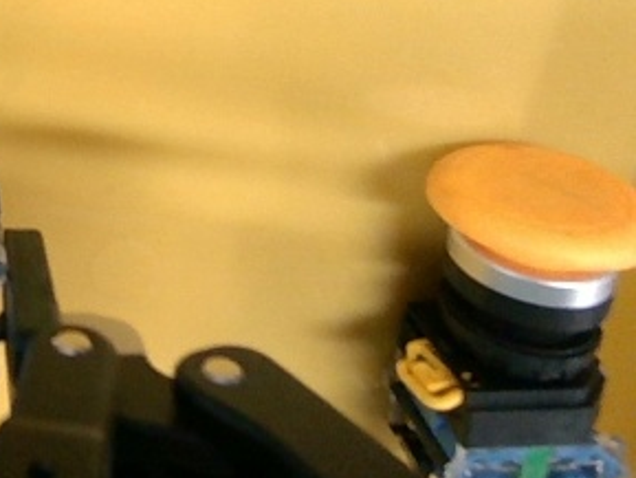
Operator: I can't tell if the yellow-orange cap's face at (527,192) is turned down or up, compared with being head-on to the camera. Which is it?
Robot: up
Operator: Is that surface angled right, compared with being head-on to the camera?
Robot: yes
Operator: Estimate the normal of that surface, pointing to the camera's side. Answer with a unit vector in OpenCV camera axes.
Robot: (0.12, -0.76, -0.64)
